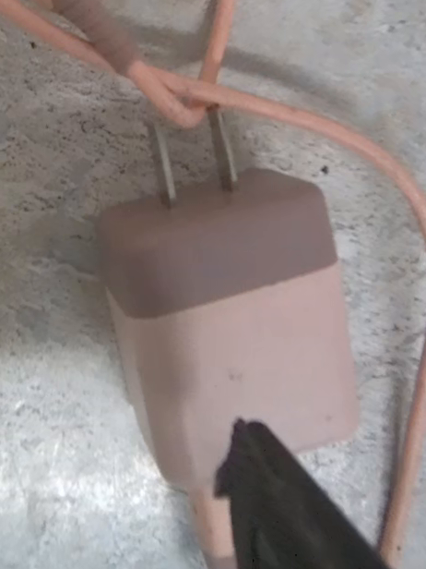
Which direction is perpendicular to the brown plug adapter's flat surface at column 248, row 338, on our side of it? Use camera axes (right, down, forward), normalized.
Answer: (0.38, 0.28, -0.88)
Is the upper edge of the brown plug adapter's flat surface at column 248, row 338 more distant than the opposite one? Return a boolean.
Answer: False
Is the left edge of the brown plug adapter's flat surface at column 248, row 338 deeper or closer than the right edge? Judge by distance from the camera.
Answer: Closer.
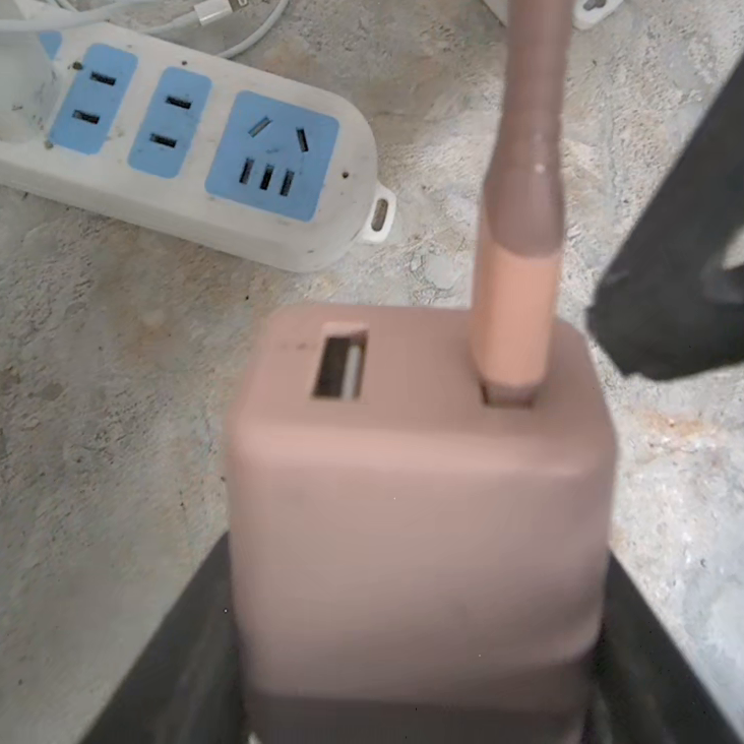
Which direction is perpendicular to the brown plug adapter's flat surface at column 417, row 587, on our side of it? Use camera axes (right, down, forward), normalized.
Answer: (-0.06, 0.51, -0.86)
